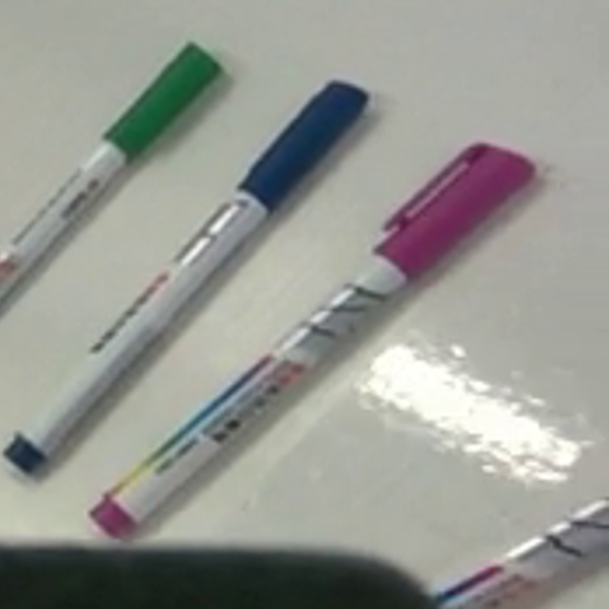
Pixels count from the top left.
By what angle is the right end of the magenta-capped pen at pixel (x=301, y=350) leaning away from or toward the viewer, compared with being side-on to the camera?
away from the viewer by 11°
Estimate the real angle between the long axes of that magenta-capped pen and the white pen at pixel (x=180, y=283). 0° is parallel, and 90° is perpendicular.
6°
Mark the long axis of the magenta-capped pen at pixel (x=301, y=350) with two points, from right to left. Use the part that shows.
(x=513, y=149) and (x=107, y=534)
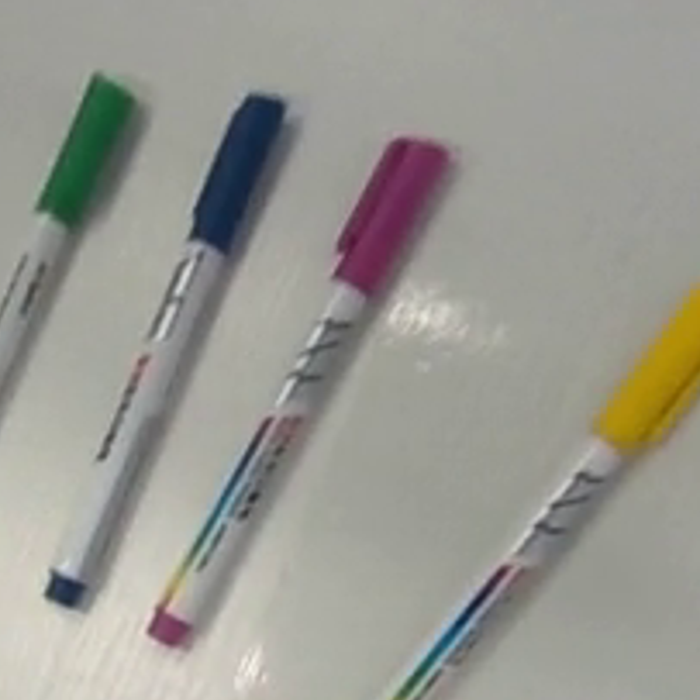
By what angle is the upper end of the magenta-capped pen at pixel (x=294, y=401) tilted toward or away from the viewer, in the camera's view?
away from the viewer by 6°
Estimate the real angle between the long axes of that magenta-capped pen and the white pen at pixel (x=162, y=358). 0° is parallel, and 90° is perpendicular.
6°
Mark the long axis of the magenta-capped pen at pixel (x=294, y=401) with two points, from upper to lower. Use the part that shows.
(x=429, y=141) and (x=168, y=645)
